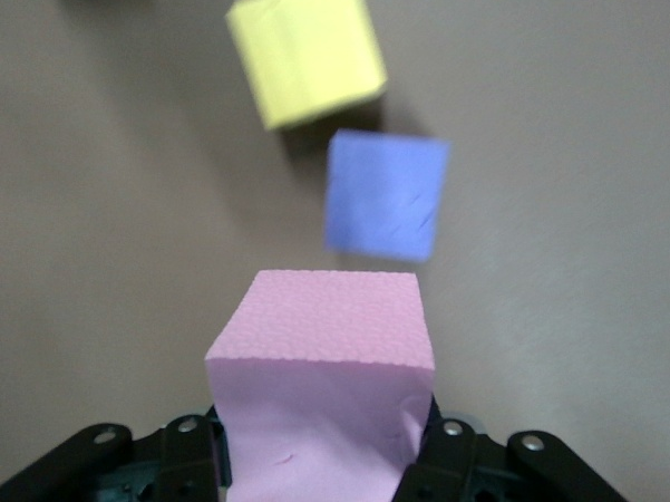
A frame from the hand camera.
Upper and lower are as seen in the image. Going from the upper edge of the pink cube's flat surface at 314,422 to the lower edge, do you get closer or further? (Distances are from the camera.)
Further.
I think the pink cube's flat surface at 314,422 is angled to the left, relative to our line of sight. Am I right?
Yes.
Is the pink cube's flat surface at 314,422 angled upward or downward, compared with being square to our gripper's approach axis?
Down.
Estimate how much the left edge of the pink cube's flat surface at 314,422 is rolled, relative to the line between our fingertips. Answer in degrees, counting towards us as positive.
-3
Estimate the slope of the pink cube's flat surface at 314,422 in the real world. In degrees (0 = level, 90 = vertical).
2 degrees.
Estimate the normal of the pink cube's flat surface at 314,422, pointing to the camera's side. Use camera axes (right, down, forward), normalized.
(-0.10, 0.31, -0.94)
